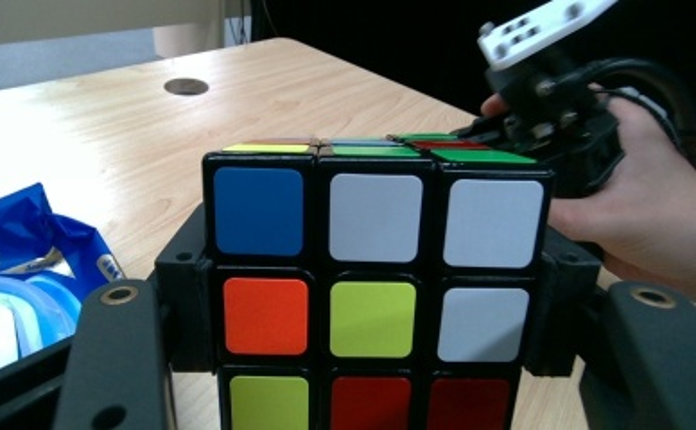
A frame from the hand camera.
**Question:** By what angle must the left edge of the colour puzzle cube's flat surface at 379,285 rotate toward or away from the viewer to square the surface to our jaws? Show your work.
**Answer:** Normal (right, down, forward): [0.04, 0.17, -0.98]
Line between the fingertips: [1.00, 0.00, 0.08]
Result: turn it 2 deg toward the viewer

